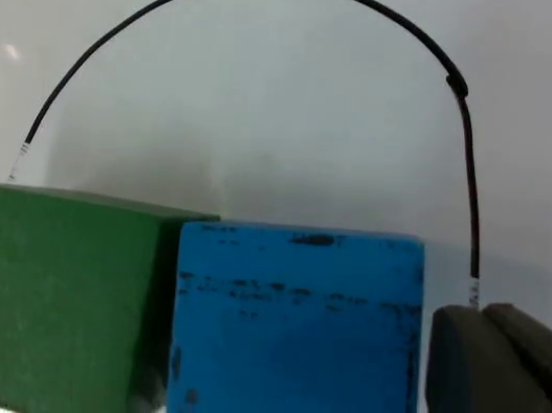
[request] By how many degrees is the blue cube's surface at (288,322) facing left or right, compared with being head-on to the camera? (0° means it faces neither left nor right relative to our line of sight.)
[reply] 10° left
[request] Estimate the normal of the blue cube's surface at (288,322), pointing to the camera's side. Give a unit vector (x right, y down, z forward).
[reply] (-0.19, -0.08, -0.98)
